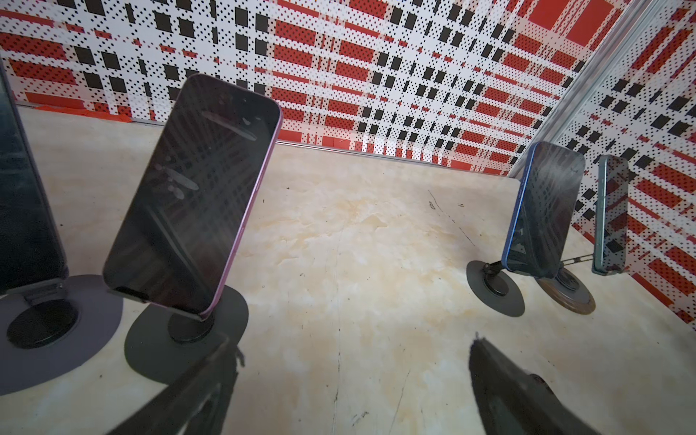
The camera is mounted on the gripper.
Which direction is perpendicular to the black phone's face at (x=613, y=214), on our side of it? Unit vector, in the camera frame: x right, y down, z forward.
(0.41, 0.03, -0.91)

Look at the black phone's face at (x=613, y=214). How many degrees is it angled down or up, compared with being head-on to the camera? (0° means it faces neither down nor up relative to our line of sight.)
Down by 4°

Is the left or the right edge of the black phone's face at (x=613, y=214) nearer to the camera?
Left

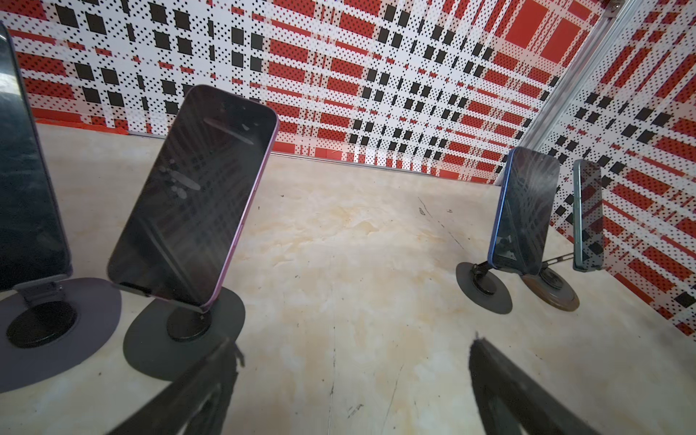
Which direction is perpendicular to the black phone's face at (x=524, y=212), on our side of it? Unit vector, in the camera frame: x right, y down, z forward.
(0.14, 0.02, -0.99)

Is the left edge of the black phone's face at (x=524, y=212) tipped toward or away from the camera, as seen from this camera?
Toward

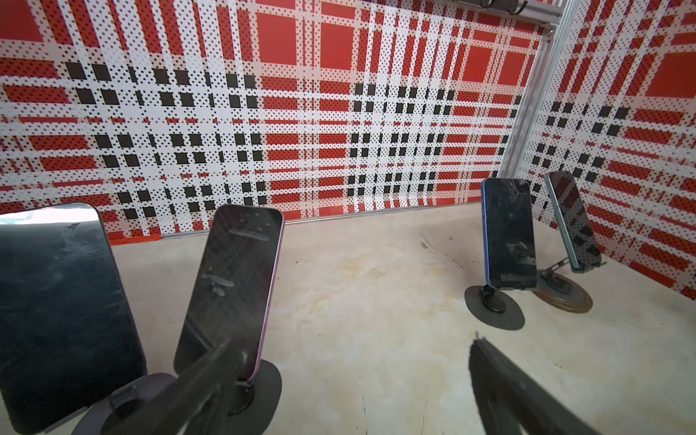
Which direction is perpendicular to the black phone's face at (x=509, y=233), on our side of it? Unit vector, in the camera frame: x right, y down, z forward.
(0.06, -0.13, -0.99)

